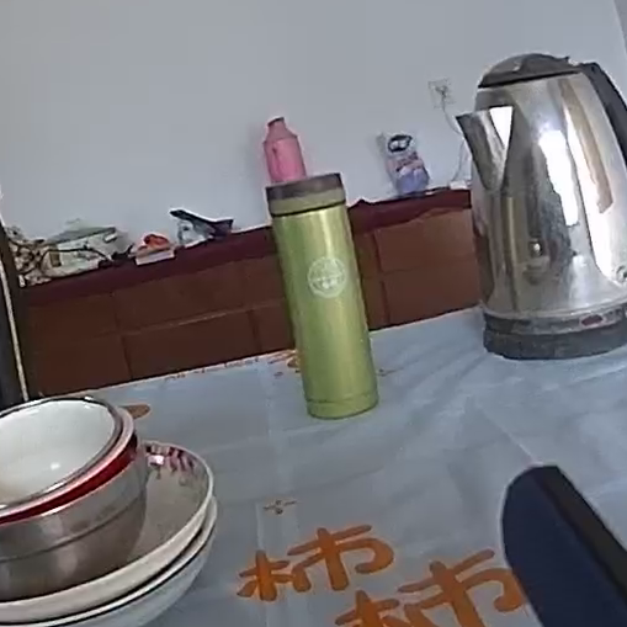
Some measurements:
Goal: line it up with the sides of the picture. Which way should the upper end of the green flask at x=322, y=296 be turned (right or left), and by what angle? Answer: Turn it 10° right
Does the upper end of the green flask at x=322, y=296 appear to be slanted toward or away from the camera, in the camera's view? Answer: Toward
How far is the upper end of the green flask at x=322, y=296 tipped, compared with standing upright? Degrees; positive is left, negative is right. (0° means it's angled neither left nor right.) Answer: -1
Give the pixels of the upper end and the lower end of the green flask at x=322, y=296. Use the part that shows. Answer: x=299, y=174 and x=343, y=419
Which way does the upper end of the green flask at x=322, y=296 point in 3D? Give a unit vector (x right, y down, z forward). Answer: [-0.18, -0.97, -0.18]
